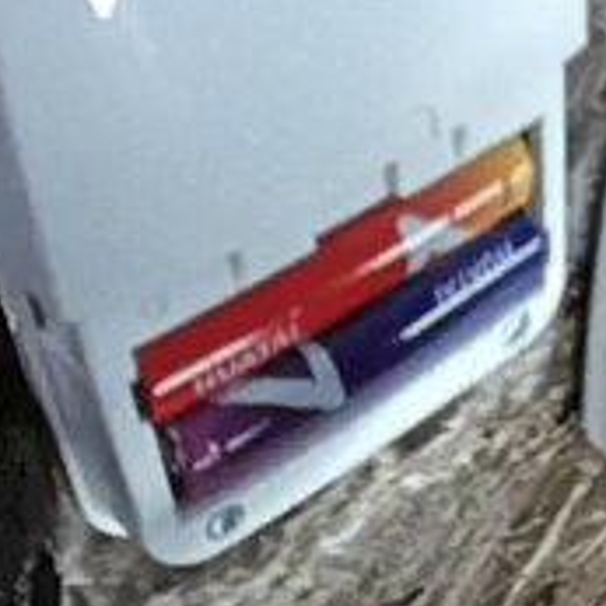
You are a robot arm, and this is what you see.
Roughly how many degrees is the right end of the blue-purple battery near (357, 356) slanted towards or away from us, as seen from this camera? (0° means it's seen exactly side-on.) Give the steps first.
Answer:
Ends: right (546, 237); left (162, 467)
Axis, left to right (right, down, forward): x=0.80, y=-0.46, z=0.38
Result: Away from us by 24 degrees
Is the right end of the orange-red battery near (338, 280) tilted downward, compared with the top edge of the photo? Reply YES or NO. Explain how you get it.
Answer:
Ends: right (535, 158); left (136, 394)
Result: NO
